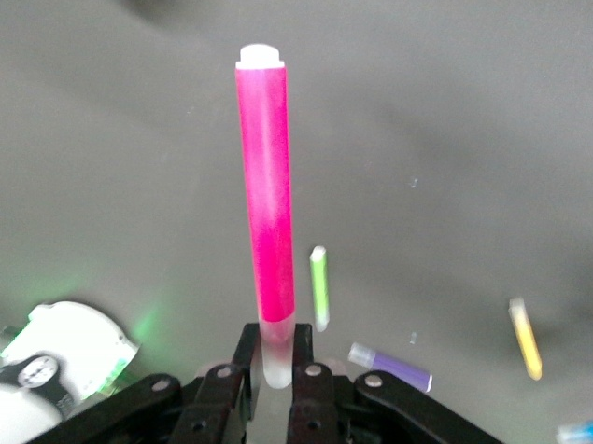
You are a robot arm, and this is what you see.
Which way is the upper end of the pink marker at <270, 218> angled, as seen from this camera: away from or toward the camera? Toward the camera.
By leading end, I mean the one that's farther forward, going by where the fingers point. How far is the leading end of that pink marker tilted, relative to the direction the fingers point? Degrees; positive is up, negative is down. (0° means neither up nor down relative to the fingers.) -70
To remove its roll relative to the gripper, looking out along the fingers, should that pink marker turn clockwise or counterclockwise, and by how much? 0 degrees.
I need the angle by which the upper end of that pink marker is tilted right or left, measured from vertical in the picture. Left by 4 degrees.
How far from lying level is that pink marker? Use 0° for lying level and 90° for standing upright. 10 degrees.
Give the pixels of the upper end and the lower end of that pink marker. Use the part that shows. <259, 45> and <281, 387>
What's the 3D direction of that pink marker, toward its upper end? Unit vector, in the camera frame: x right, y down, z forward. x=-0.03, y=-0.91, z=-0.41
